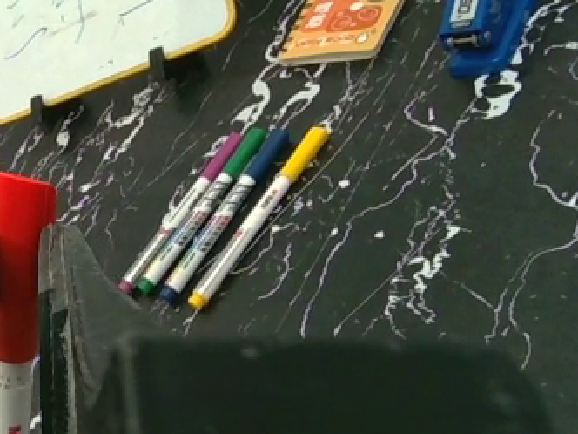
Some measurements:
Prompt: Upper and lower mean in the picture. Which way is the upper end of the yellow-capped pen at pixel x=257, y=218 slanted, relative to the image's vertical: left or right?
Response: Right.

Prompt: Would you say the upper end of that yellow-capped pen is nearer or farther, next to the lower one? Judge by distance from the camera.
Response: Farther.

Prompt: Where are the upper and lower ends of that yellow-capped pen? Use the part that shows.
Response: x=322, y=127 and x=193, y=306

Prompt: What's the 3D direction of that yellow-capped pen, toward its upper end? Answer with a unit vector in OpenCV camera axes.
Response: [0.53, -0.78, 0.34]

